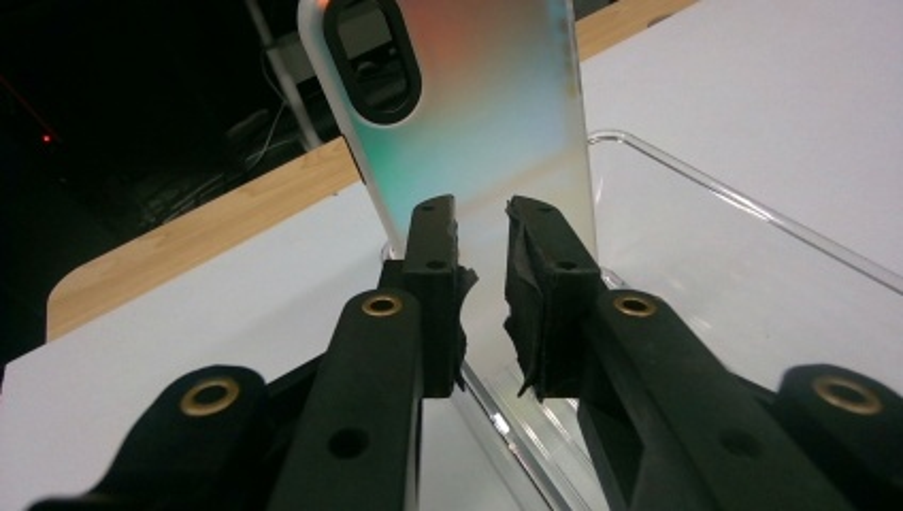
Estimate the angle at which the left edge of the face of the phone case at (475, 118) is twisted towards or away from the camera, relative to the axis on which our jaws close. Towards the camera by 29°.
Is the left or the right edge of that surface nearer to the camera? The left edge.
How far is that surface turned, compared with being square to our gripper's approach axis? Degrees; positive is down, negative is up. 13
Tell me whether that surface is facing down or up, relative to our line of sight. Down.
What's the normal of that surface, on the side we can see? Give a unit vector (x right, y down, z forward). [0.48, 0.47, -0.74]
